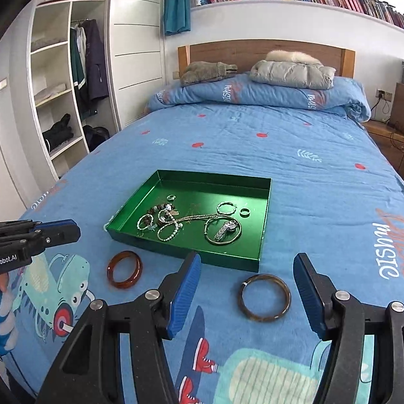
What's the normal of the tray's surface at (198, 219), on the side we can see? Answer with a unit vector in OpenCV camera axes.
[-0.14, -0.77, -0.62]

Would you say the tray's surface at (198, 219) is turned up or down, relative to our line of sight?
Up

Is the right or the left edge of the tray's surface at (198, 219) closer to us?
Right

